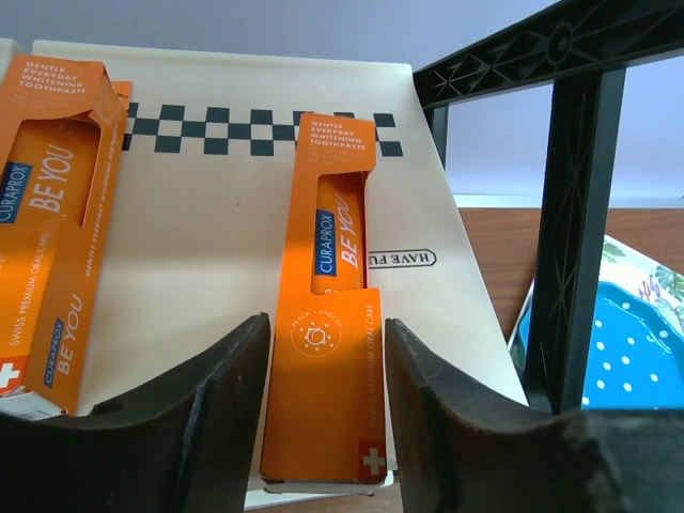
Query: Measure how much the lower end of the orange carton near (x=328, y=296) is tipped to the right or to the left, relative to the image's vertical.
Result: 1 degree left
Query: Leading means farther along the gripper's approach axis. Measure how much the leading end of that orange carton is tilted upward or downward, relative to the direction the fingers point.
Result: 4 degrees up
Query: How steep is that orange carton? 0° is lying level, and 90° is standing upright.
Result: 5 degrees
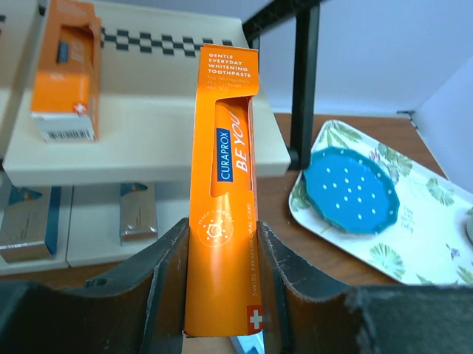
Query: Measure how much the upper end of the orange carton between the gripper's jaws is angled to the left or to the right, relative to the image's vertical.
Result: 1 degree right
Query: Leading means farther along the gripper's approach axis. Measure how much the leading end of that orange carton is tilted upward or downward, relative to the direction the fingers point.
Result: 14 degrees up
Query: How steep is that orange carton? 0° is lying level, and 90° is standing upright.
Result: 7 degrees
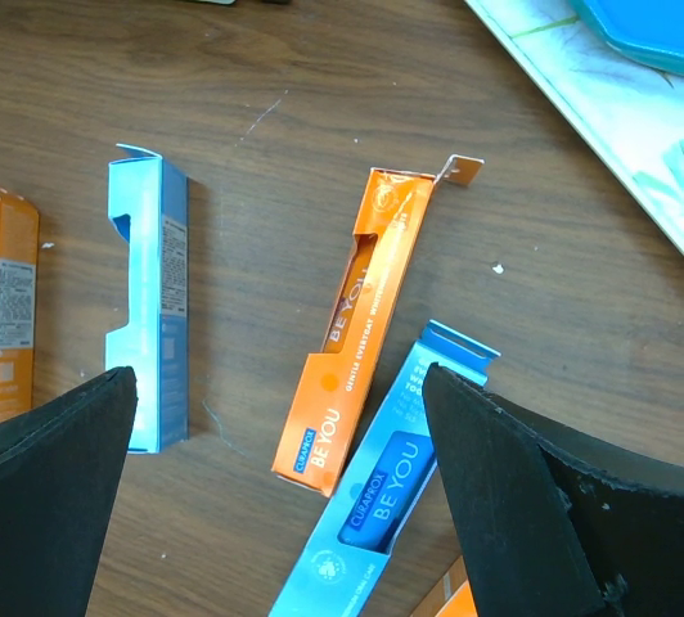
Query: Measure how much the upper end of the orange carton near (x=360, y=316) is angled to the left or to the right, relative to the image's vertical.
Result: 18 degrees right
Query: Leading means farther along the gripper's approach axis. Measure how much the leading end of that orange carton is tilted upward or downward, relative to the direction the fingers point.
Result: 41 degrees up
